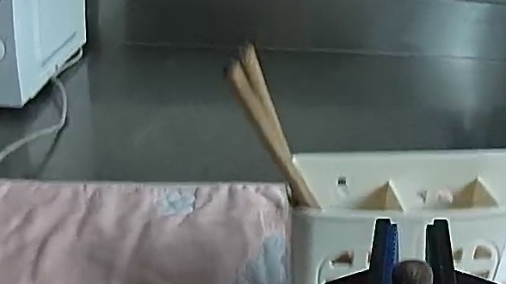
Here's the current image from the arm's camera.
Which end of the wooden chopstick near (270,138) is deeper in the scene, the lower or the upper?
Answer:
lower
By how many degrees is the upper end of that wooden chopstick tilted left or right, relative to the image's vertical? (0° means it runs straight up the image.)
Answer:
30° left
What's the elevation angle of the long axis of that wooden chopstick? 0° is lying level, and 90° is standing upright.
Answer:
58°
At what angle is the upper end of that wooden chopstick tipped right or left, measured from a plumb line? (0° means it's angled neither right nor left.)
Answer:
25° left
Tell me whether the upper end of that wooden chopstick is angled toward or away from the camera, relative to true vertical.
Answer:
toward
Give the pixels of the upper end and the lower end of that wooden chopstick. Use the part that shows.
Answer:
(229,64) and (313,210)
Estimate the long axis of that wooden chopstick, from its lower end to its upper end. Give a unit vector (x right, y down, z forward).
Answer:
(-0.39, -0.62, -0.68)
